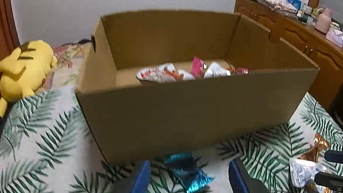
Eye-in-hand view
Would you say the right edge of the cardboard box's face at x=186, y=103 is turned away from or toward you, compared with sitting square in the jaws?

Away from me

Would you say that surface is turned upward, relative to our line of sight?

No

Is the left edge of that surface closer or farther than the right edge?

Closer

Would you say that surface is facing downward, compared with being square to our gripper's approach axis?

Yes

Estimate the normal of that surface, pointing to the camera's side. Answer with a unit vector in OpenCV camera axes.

(0.27, 0.67, -0.69)

